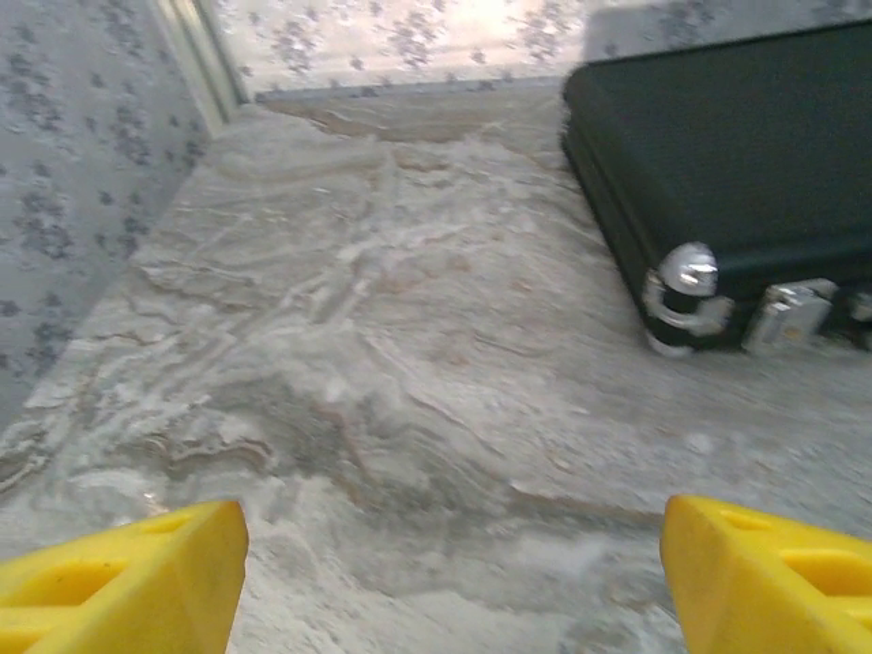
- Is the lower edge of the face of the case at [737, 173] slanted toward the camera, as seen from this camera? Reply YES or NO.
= YES
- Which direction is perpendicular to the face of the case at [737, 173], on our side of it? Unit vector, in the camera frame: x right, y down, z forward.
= x=-0.14, y=-0.65, z=-0.75
